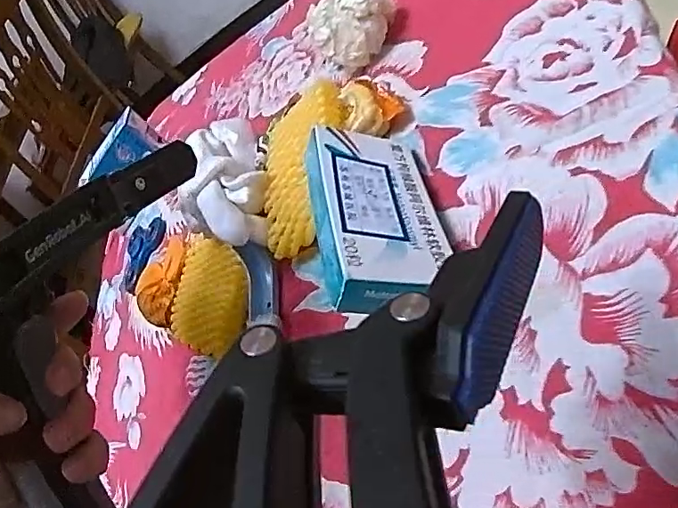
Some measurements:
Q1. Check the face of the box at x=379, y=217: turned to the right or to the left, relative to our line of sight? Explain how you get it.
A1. Normal (right, down, forward): (0.28, -0.67, -0.69)
Result: right

